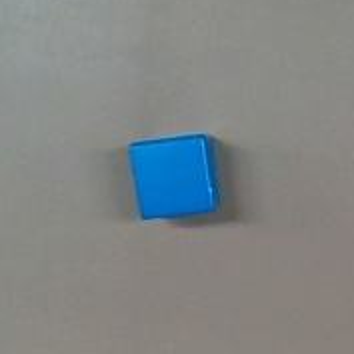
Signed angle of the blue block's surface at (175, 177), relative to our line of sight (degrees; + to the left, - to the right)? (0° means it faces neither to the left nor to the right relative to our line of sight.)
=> 10
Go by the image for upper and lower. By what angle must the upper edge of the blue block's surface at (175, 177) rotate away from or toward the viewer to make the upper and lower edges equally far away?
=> turn it away from the viewer by 4 deg
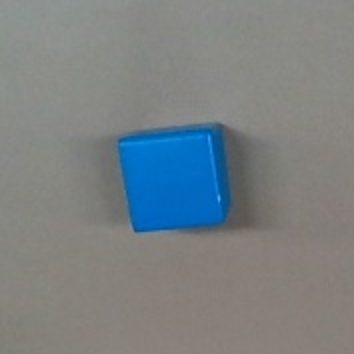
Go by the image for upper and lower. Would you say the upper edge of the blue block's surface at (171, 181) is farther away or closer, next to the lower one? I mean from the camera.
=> closer
